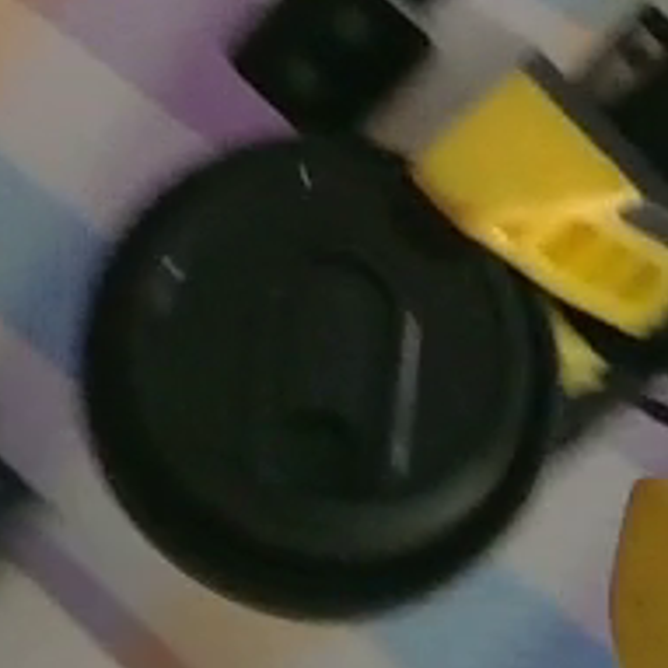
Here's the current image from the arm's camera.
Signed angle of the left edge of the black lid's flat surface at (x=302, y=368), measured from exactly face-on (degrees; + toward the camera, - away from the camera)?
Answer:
4
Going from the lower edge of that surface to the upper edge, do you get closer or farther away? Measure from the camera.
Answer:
Farther away.
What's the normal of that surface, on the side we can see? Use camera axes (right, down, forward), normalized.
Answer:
[0.09, -0.25, -0.96]
